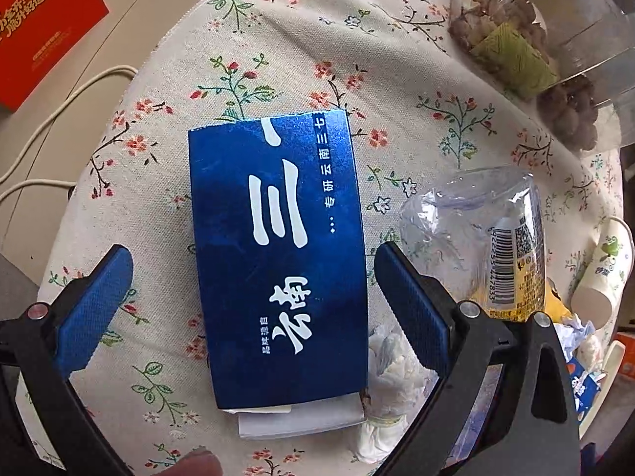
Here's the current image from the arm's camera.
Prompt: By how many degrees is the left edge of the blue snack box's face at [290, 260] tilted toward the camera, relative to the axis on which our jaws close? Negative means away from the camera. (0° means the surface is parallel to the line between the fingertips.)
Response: -1

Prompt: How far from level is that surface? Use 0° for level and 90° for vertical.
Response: 3 degrees.

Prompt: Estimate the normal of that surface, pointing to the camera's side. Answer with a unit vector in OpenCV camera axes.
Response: x=0.20, y=0.04, z=-0.98

